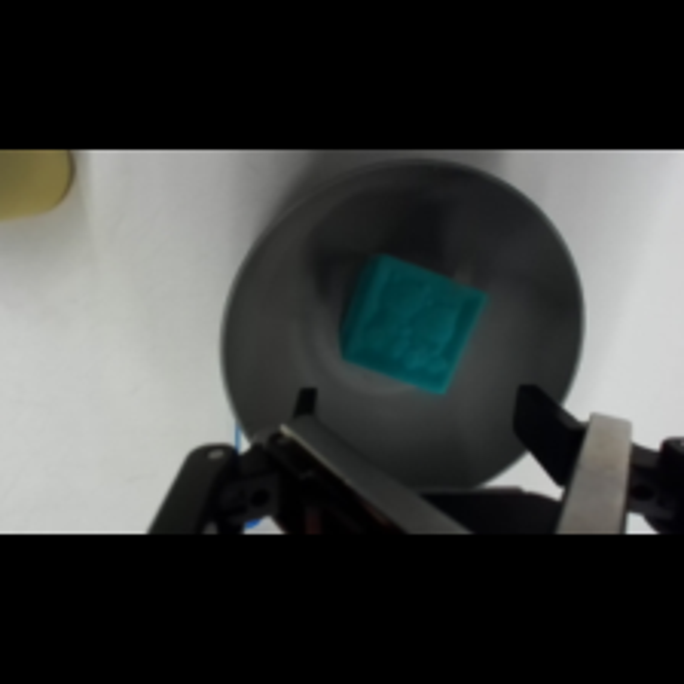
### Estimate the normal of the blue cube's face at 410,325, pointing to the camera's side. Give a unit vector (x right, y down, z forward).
[0.02, 0.24, -0.97]

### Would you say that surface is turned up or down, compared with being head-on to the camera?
down

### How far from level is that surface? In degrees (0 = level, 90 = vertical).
4 degrees

